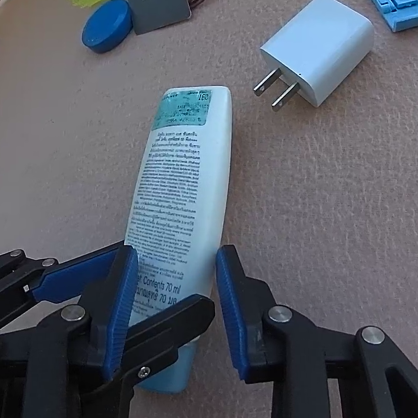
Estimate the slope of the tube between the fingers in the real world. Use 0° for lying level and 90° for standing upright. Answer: 1°
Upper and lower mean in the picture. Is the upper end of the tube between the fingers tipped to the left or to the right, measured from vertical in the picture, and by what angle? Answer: right by 8°
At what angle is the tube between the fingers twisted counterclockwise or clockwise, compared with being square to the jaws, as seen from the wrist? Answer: CW by 9°
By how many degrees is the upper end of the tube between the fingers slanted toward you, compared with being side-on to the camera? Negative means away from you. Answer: -6
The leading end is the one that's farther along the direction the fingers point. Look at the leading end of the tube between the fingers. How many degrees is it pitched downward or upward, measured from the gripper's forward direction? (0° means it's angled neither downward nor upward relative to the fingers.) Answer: up by 64°
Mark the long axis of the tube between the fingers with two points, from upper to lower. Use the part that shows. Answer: (196,82) and (162,330)
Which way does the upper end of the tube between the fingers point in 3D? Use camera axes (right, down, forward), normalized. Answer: (0.12, -0.99, 0.10)
